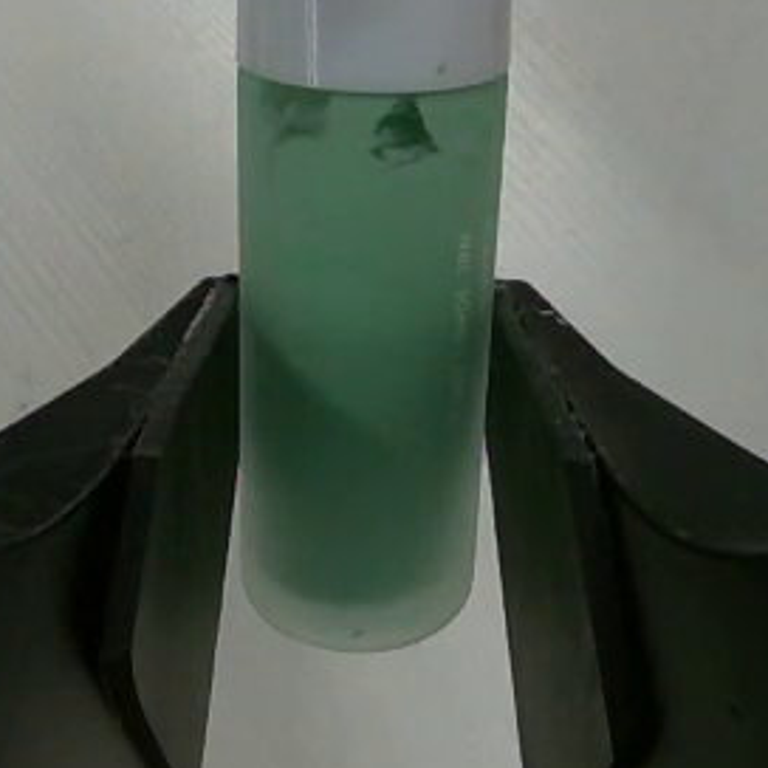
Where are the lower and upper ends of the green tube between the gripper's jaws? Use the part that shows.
<343, 649> and <382, 69>
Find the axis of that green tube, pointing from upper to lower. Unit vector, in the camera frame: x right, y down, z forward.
x=-0.07, y=0.86, z=0.50
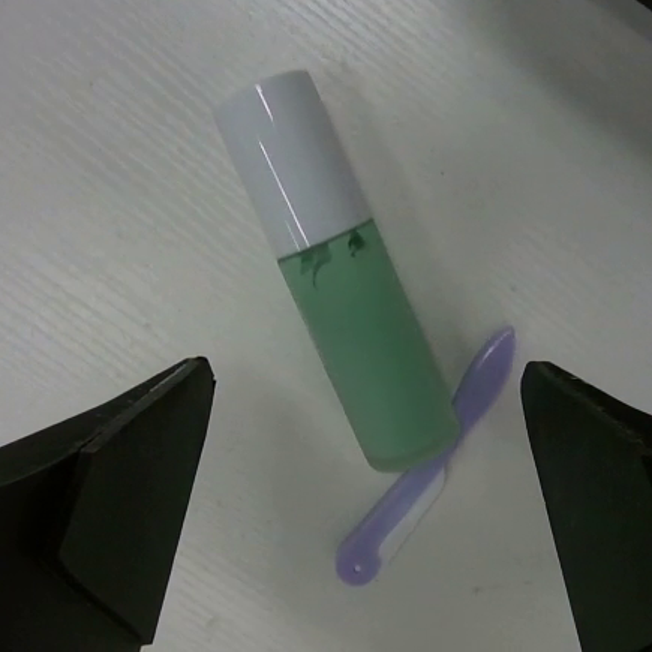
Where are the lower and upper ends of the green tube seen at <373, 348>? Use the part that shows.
<421, 462> and <327, 239>
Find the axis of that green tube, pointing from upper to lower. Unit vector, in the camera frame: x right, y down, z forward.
x=0.39, y=0.90, z=0.20
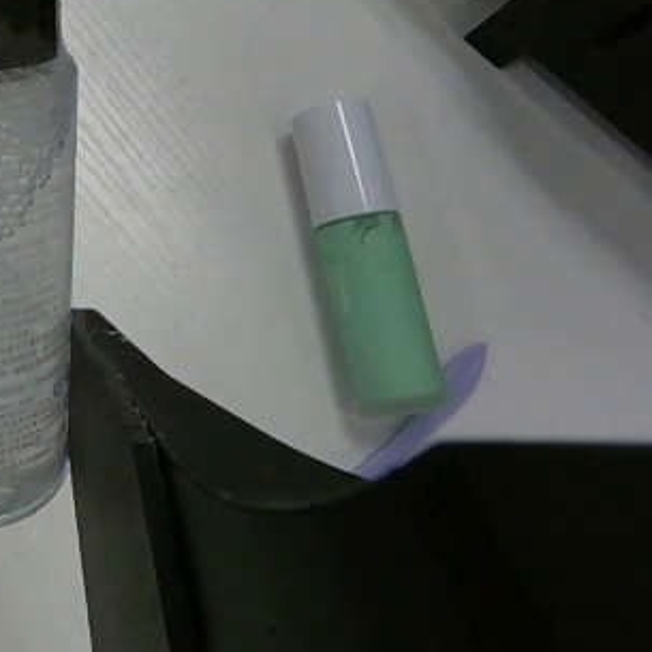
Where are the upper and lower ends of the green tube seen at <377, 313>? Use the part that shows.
<356, 216> and <398, 415>
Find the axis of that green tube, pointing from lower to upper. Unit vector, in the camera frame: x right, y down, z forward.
x=-0.16, y=-0.99, z=0.02
